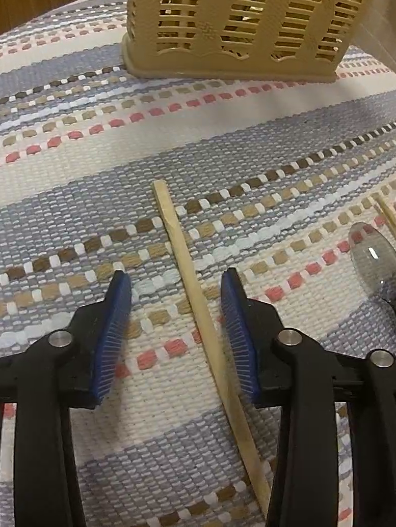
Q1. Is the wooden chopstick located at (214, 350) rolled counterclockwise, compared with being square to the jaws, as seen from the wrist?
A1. yep

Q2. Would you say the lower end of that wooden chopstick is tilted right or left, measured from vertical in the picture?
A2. right

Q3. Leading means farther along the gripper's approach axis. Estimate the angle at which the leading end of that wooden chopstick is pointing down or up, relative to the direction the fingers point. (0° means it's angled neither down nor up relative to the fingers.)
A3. 45° up

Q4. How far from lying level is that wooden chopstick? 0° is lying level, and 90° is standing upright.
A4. 0°

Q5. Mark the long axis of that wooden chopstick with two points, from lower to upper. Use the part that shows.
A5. (270, 514) and (158, 179)

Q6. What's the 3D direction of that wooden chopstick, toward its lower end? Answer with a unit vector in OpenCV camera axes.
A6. [0.31, 0.91, -0.29]

